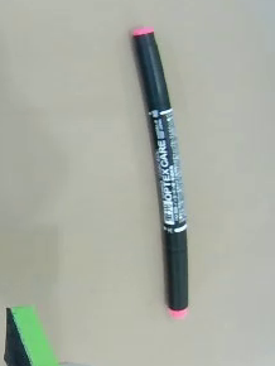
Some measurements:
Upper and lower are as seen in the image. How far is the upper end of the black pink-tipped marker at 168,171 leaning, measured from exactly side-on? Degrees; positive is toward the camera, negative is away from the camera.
21
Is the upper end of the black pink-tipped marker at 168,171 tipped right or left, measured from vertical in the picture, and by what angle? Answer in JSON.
{"direction": "left", "degrees": 7}
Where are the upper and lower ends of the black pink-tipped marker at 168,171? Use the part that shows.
140,28 and 177,316
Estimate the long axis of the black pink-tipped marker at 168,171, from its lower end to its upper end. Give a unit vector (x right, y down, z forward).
(-0.14, -0.93, -0.34)
